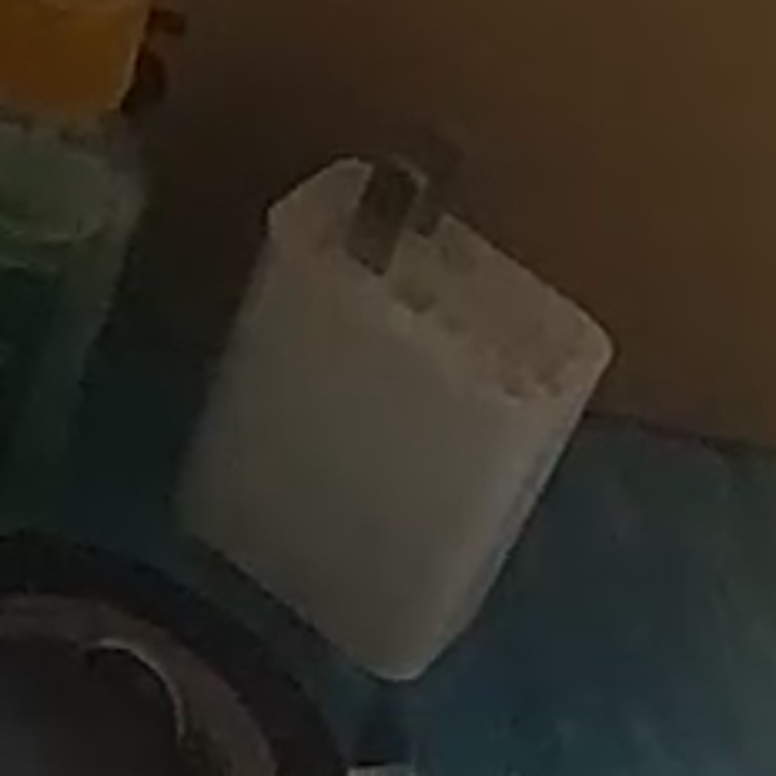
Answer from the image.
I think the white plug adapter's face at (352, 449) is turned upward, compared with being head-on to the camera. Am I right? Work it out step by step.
Normal (right, down, forward): [-0.45, 0.39, -0.80]
Result: No

